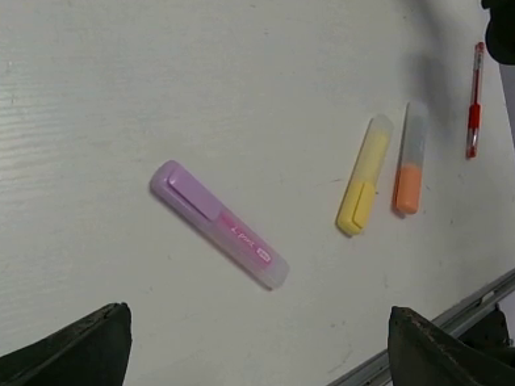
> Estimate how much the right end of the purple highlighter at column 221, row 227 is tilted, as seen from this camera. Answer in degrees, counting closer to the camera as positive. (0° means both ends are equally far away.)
-26
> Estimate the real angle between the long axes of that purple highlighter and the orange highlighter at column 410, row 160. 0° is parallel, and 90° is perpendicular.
77°
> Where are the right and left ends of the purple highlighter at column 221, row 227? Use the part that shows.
column 284, row 280 and column 156, row 171
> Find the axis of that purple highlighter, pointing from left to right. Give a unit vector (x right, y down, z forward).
x=0.66, y=0.62, z=0.44
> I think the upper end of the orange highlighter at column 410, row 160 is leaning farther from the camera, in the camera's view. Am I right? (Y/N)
Y
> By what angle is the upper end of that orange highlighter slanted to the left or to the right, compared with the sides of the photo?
right by 6°
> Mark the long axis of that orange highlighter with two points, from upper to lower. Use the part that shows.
column 416, row 103 and column 404, row 214
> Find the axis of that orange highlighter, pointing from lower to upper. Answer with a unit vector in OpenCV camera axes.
x=0.19, y=-0.88, z=0.44
